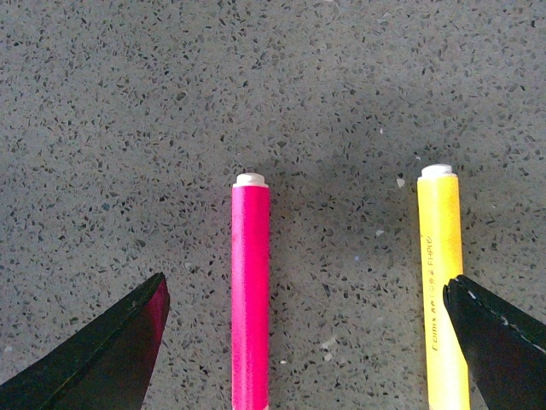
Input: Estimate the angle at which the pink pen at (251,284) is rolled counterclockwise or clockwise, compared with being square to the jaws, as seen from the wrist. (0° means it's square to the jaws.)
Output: counterclockwise by 1 degree
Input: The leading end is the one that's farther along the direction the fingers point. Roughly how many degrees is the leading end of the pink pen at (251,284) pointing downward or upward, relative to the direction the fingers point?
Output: upward by 59 degrees
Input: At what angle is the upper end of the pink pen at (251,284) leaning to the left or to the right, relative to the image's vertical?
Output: 0 degrees
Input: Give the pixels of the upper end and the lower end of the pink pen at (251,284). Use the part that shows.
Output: (252,173) and (250,409)
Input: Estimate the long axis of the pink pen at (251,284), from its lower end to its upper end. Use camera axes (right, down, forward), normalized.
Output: [0.01, -1.00, 0.02]
